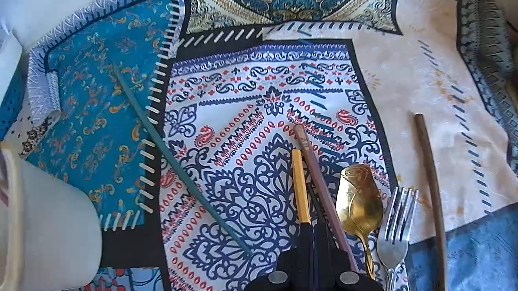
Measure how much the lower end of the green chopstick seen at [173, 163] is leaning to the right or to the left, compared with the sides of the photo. 36 deg right.
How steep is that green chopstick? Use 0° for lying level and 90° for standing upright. 1 deg.
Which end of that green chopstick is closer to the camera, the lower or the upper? Lower.
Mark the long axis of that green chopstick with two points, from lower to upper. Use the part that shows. [251, 254] and [113, 62]
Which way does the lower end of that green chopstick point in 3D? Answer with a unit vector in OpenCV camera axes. (0.67, 0.67, -0.34)
